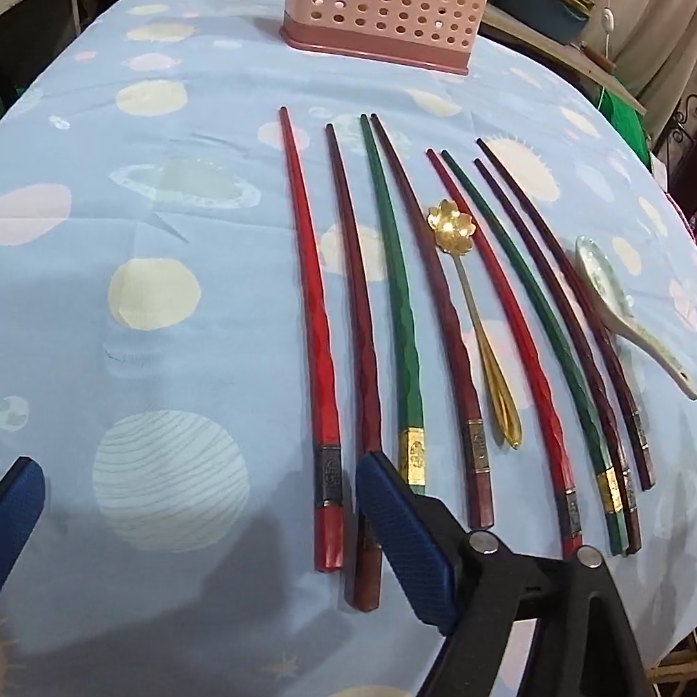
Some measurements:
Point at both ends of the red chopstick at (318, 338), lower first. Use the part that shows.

(329, 571) and (281, 107)

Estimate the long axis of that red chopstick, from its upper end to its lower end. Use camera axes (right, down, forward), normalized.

x=0.12, y=0.88, z=-0.46

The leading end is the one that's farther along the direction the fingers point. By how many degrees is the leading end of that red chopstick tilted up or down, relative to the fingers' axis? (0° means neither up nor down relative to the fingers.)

45° up

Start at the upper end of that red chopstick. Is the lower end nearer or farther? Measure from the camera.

nearer

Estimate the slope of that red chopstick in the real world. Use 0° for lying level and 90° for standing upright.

0°

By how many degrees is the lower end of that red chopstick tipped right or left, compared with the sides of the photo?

6° right

